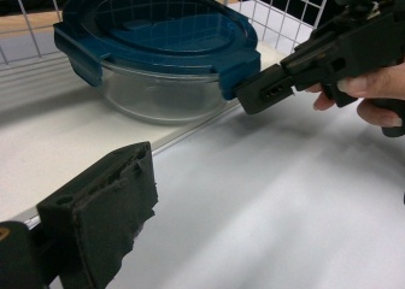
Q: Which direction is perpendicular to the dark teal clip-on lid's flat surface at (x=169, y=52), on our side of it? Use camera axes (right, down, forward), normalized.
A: x=0.04, y=-0.66, z=-0.75
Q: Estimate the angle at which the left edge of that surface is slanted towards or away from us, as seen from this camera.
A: 0 degrees
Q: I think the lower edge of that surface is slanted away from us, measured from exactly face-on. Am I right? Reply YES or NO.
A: NO
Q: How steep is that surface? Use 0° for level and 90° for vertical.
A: 3 degrees
